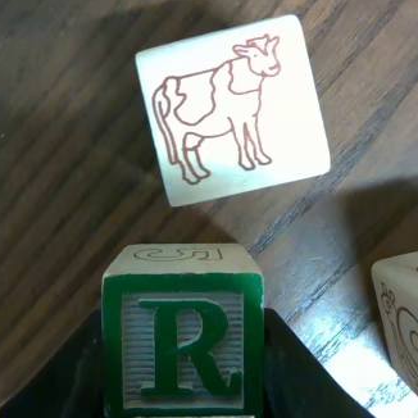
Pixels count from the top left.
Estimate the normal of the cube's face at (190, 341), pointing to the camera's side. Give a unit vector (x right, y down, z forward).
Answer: [0.09, 0.02, -1.00]
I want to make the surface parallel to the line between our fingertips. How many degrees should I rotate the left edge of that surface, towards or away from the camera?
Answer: 0°
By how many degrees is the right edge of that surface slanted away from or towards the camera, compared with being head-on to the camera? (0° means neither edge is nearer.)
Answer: 2° away
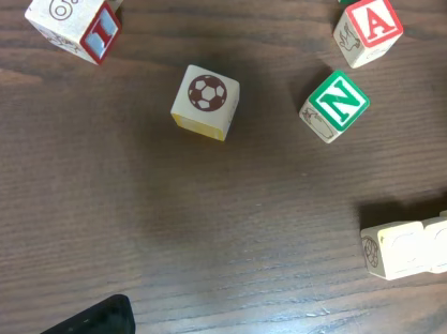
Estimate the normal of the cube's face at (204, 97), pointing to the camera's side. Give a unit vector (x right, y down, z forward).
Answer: [-0.04, -0.14, -0.99]
